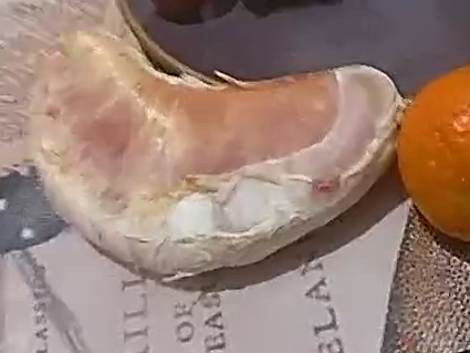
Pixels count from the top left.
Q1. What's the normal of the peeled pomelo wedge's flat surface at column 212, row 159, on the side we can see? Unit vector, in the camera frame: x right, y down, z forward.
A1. x=-0.44, y=-0.36, z=-0.83

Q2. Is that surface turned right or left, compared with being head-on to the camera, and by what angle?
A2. 30 degrees left

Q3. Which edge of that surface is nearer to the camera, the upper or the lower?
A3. lower

